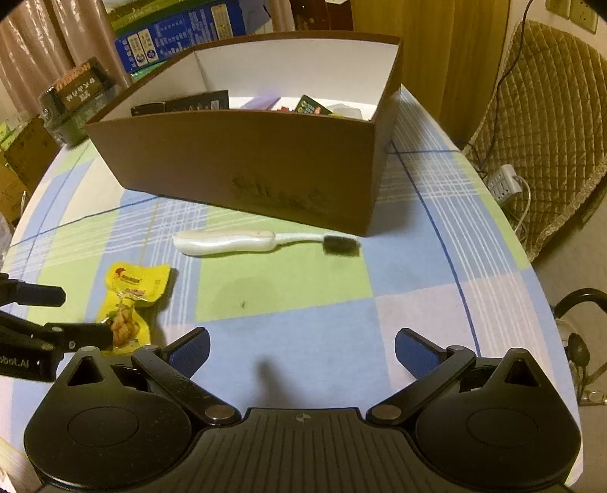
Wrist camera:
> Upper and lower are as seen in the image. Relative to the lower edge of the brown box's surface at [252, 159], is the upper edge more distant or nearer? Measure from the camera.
nearer
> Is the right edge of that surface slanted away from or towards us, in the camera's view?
towards
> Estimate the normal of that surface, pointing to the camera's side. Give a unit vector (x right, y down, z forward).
x=-0.35, y=0.80, z=-0.49
